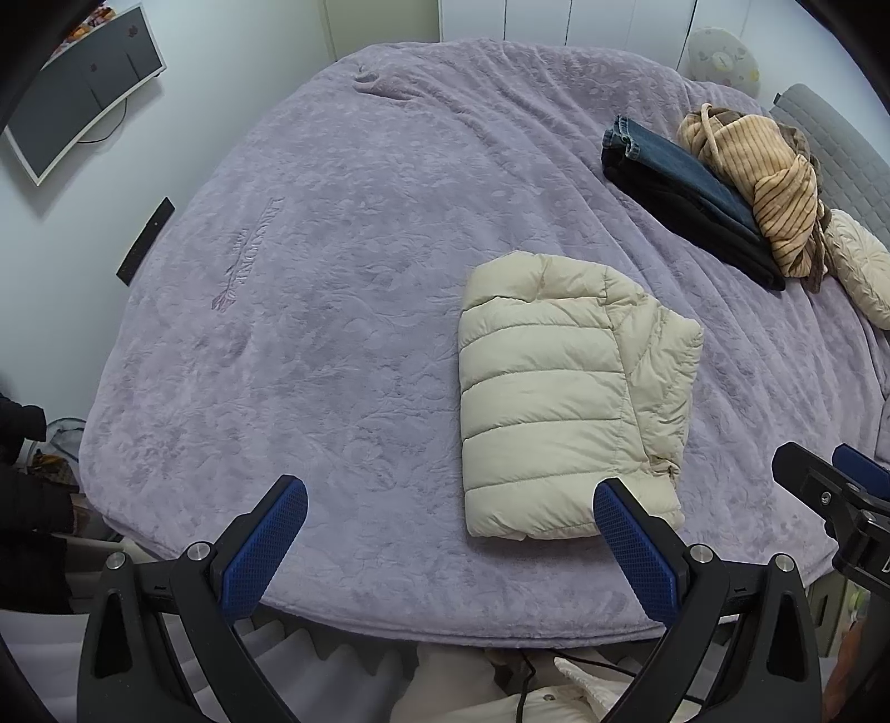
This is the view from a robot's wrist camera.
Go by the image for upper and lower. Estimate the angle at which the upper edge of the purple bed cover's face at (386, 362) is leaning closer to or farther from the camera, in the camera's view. Farther by 26°.
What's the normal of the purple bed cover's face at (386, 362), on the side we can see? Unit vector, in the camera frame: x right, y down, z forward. x=-0.03, y=-0.43, z=-0.90
